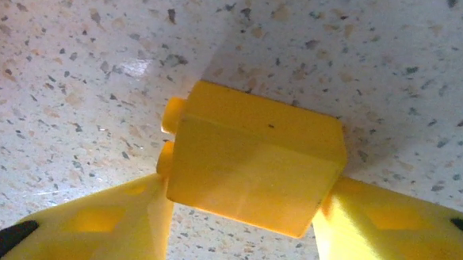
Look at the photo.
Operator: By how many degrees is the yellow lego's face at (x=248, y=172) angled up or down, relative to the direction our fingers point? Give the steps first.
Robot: Normal (right, down, forward): [-0.18, 0.63, -0.75]
Fingers: [0.02, -0.60, 0.80]
Result: 3° down.
